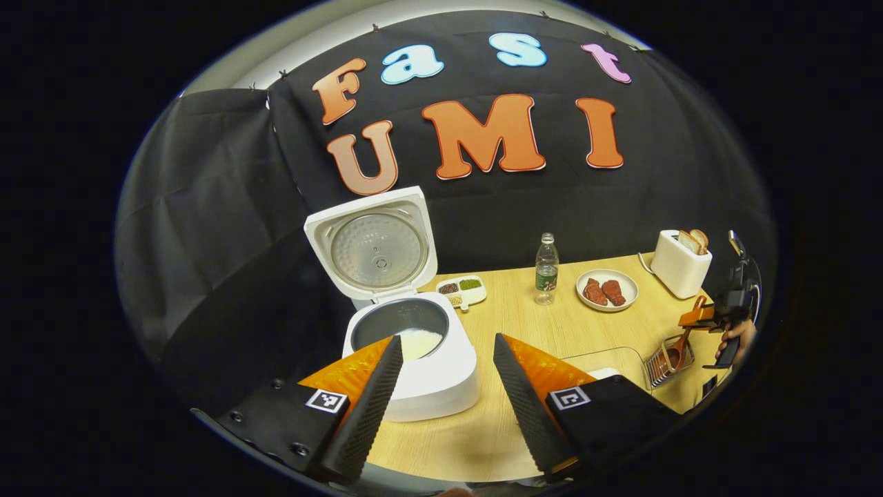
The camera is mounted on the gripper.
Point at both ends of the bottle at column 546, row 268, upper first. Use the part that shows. column 548, row 232 and column 543, row 304
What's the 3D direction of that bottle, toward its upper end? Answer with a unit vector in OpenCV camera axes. [-0.14, -0.94, -0.31]
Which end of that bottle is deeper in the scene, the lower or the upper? lower
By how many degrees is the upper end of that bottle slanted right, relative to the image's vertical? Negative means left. 4
